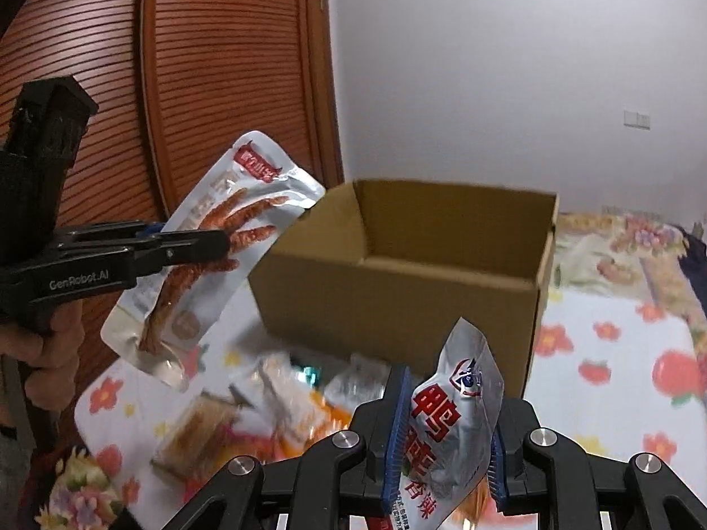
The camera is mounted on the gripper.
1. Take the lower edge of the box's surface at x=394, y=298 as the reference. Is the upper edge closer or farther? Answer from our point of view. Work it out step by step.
Normal (right, down, forward): [-0.53, 0.50, -0.68]
Result: closer
